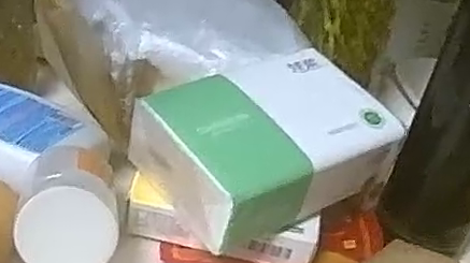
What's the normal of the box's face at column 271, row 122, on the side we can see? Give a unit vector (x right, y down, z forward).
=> x=0.20, y=-0.73, z=-0.66
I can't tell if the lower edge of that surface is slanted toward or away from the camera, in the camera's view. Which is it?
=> Toward the camera
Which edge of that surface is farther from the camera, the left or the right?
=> The right edge
